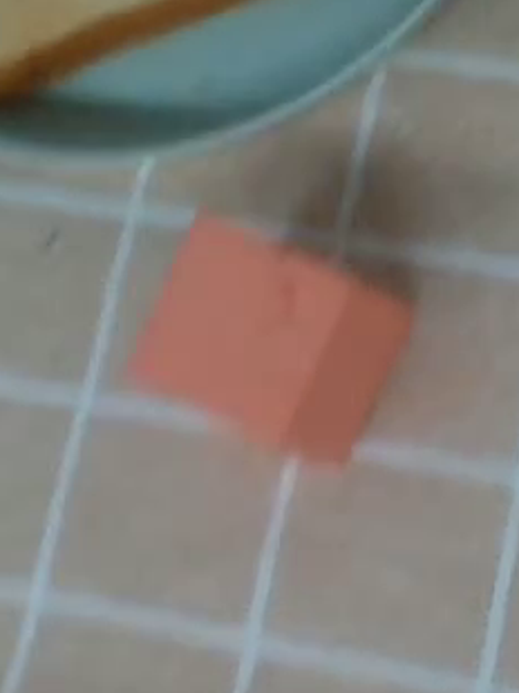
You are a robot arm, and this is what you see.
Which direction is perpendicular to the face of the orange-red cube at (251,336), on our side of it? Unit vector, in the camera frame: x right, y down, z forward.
x=-0.42, y=-0.14, z=-0.89
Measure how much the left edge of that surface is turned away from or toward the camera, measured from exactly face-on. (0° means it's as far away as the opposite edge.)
26 degrees away
